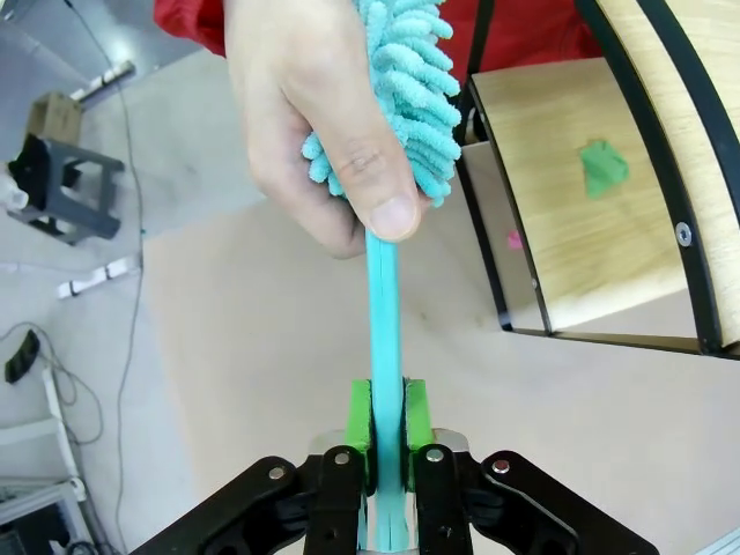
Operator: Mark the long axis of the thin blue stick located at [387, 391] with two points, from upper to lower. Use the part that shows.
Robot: [381, 231] and [393, 552]
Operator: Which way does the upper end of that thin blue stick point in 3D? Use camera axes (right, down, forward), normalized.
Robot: x=-0.03, y=-0.99, z=0.14
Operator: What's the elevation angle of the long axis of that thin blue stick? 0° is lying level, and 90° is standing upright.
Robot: 2°
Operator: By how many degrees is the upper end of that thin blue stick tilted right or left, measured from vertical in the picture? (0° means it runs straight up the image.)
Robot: 2° left
